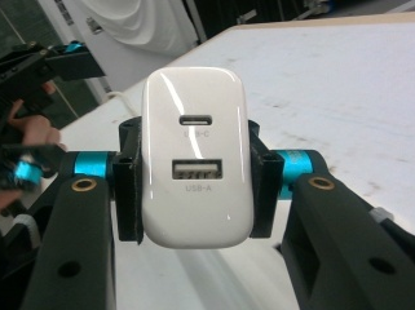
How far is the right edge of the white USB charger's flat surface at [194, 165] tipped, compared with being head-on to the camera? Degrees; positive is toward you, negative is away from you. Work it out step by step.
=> Normal (right, down, forward): x=0.09, y=-0.22, z=-0.97
Result: -3
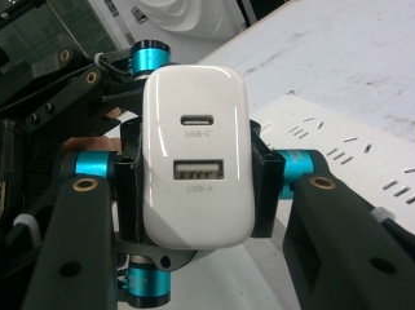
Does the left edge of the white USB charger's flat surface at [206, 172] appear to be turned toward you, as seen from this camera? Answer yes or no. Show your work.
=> Normal (right, down, forward): x=0.23, y=-0.13, z=-0.96
Result: Yes
